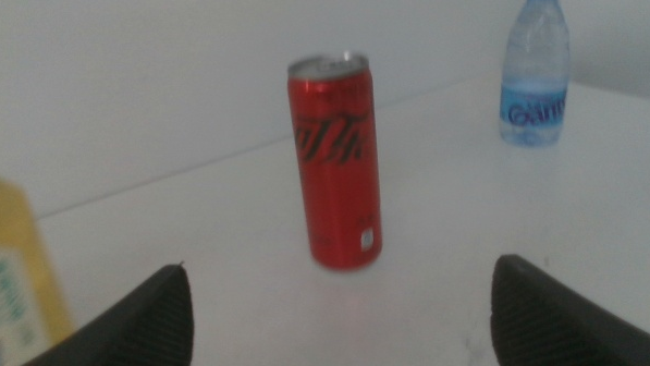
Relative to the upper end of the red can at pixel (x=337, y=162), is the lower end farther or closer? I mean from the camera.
Farther

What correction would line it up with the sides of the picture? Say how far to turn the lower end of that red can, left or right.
Turn it left by 5°

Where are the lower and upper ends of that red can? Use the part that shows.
(x=346, y=269) and (x=328, y=55)

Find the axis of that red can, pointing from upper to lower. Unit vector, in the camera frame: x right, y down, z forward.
x=0.09, y=0.83, z=0.54

